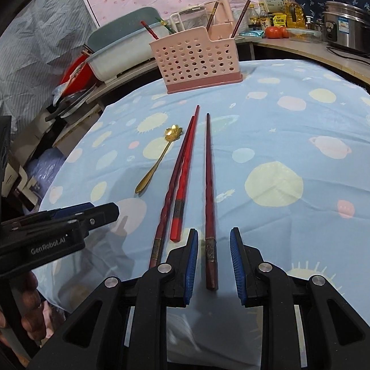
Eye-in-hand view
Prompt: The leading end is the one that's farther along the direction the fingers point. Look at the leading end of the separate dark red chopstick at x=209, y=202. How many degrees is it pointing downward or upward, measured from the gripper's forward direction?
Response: 36 deg up

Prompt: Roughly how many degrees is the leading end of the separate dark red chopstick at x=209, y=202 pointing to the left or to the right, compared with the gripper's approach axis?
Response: 2 deg left

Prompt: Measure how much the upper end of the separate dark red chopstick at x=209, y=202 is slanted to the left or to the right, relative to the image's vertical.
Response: 1 deg left

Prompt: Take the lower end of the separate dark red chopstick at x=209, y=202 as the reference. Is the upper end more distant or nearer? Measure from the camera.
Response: More distant

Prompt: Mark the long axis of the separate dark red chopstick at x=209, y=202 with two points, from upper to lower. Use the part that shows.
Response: x=208, y=113 and x=212, y=291

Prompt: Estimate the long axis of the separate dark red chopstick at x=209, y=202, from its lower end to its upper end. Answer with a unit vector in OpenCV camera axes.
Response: [0.07, -0.76, 0.65]

